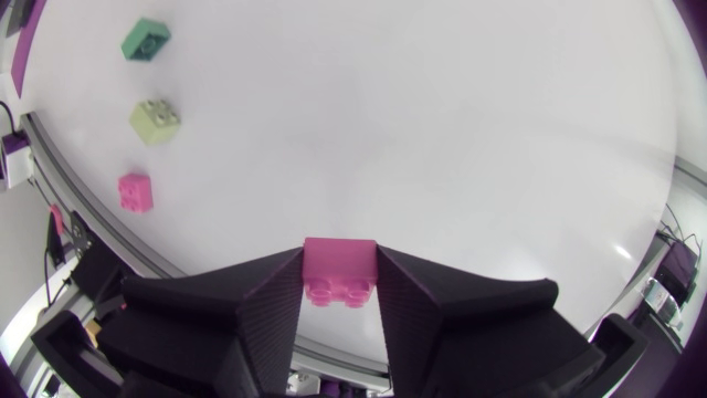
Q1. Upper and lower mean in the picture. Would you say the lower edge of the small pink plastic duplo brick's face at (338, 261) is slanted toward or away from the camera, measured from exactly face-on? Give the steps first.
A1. Normal (right, down, forward): x=0.08, y=-0.52, z=-0.85
Result: toward

